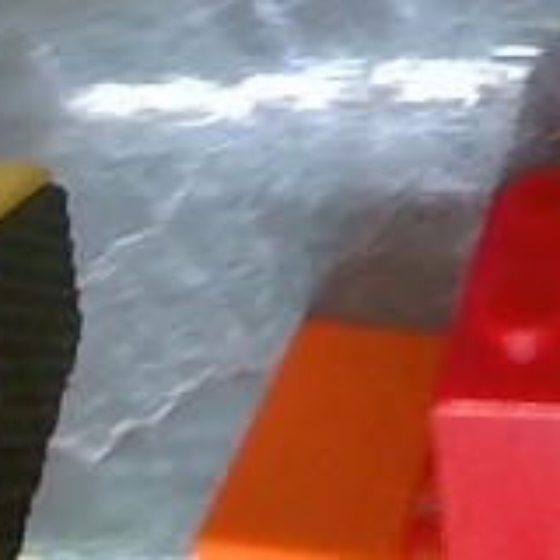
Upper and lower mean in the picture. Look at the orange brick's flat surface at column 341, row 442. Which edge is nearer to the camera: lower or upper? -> Lower.
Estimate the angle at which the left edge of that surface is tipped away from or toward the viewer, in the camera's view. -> Away by 8°.
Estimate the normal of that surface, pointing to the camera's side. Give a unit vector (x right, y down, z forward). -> [-0.11, -0.82, -0.57]
